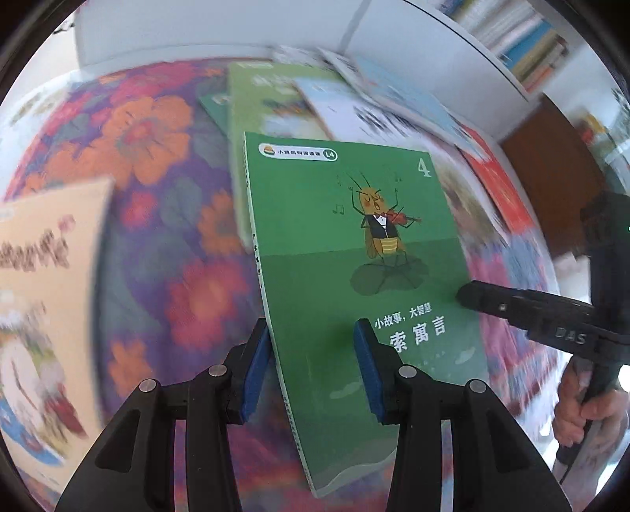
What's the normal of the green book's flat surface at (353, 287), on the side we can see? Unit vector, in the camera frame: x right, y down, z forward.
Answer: (0.32, -0.31, -0.90)
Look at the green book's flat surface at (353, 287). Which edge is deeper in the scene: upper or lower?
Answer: Upper
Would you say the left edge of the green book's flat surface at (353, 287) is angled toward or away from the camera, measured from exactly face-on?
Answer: Toward
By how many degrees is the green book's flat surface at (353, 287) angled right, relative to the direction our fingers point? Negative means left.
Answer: 20
